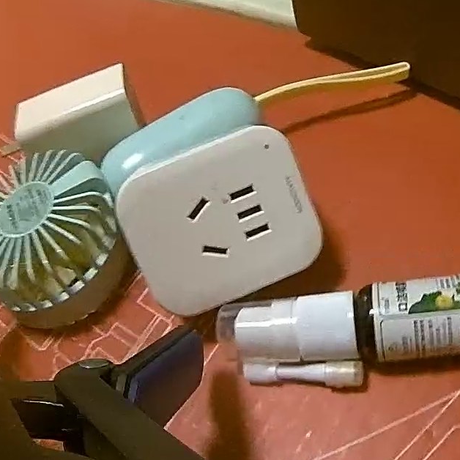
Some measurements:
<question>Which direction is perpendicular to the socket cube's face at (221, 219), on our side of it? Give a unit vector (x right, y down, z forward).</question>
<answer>[0.05, 0.19, -0.98]</answer>
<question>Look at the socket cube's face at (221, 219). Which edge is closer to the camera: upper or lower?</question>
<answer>The upper edge.</answer>
